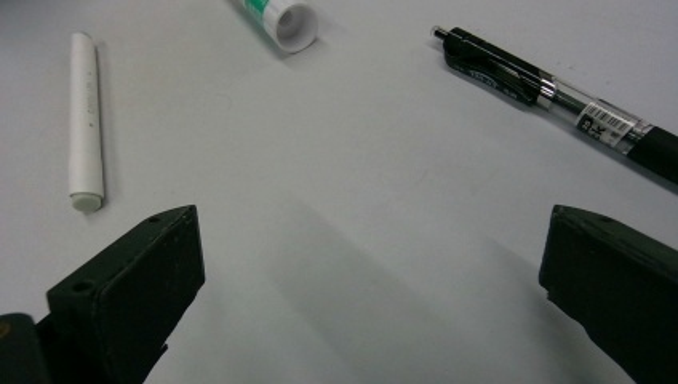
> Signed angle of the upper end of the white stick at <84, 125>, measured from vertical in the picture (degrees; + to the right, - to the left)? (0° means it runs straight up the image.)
-1
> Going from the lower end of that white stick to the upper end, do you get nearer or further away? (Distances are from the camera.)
further away
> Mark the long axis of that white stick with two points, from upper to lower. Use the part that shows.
<82, 33> and <86, 210>
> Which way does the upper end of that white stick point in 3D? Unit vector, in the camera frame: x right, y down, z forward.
[-0.41, -0.73, 0.54]
